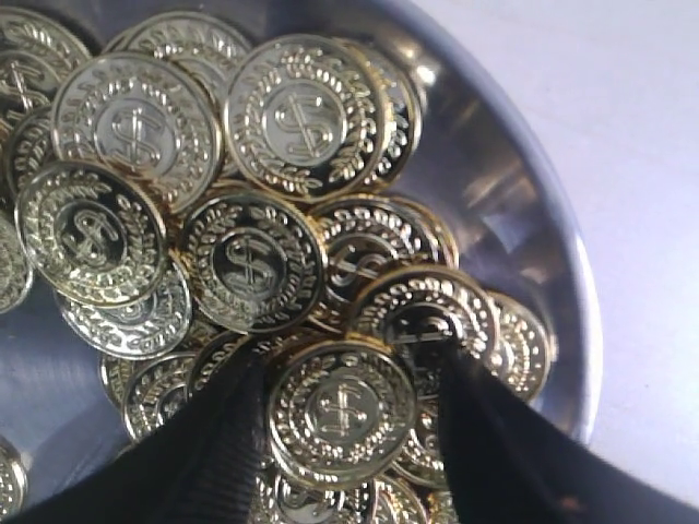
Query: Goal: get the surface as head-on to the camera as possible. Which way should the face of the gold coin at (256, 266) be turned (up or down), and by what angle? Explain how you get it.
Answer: Normal (right, down, forward): (-0.09, 0.31, -0.95)
Result: turn it up by 19 degrees
